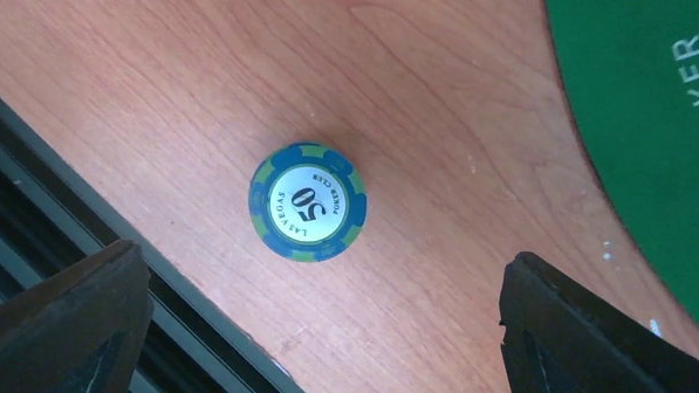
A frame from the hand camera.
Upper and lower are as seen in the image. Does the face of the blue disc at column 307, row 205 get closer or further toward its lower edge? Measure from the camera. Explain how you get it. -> Normal (right, down, forward): [0.04, 0.19, -0.98]
Result: further
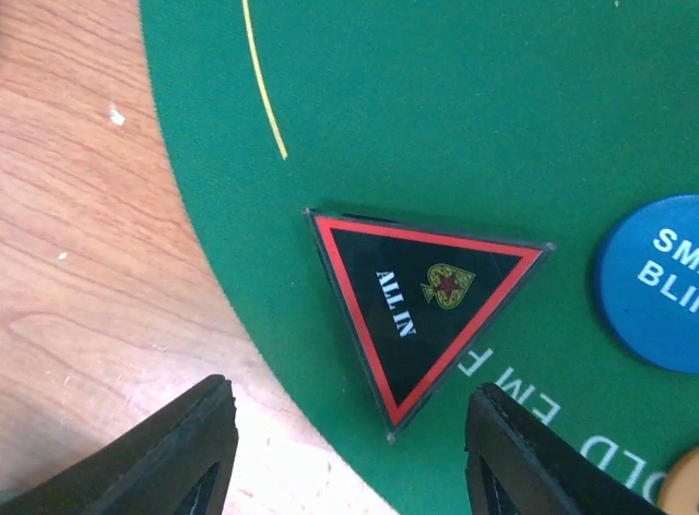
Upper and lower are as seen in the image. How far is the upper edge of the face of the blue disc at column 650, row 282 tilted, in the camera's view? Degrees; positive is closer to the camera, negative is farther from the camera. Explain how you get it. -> Normal (right, down, forward): [-0.13, -0.04, -0.99]
Result: 0
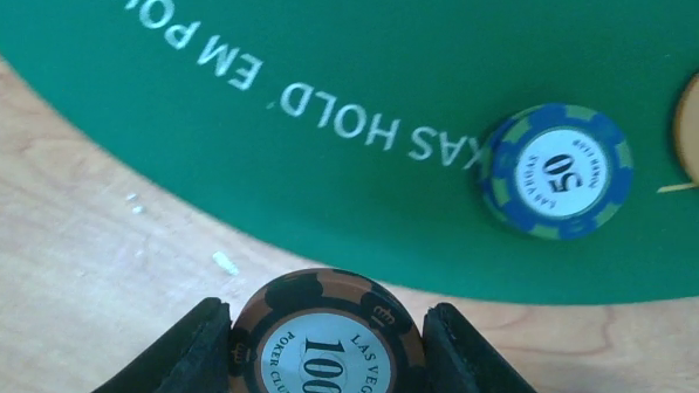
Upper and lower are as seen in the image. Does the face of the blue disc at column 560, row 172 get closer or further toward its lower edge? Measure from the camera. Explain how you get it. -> Normal (right, down, forward): [-0.03, 0.19, -0.98]
Result: further
